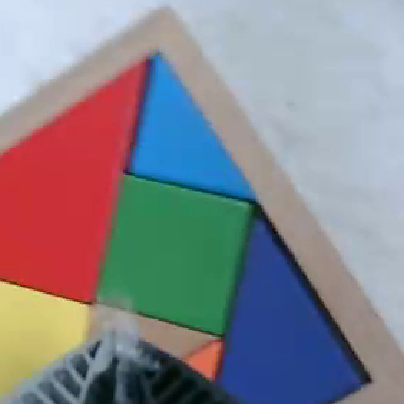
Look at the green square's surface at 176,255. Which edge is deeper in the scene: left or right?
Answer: The left edge
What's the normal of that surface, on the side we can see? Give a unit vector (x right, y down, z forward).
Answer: [-0.14, -0.14, -0.98]
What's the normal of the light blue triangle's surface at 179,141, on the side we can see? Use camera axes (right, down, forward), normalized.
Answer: [-0.13, -0.17, -0.98]
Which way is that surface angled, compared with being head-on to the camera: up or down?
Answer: Up
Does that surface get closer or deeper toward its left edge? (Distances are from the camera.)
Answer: Deeper
